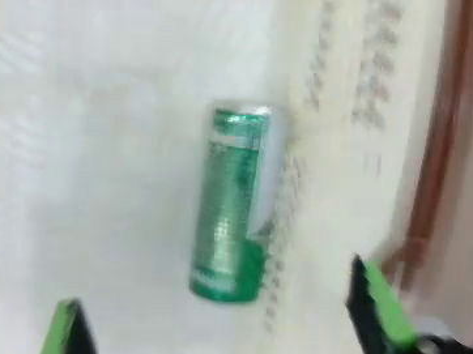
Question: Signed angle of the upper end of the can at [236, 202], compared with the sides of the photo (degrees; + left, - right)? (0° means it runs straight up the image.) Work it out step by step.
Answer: Ends: upper [249, 102]; lower [222, 302]
Result: -8

